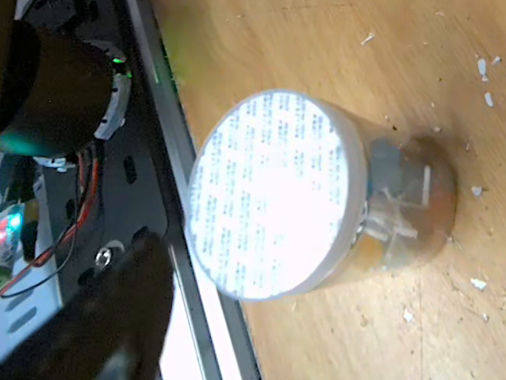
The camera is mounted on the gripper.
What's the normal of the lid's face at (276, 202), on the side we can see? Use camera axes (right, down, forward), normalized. [-0.53, -0.08, -0.84]
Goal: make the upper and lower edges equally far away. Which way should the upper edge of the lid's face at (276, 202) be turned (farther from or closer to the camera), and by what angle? Turn it 3° closer to the camera
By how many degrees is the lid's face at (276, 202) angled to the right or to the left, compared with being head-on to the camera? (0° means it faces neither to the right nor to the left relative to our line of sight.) 30° to the left
